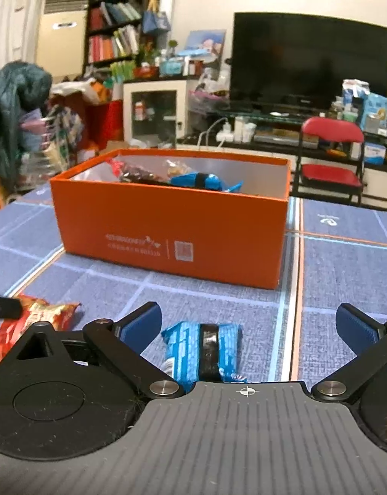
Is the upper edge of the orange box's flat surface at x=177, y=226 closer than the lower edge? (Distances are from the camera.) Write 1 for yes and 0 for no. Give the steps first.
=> Normal (right, down, forward): x=-0.31, y=0.51, z=-0.80
Result: 1
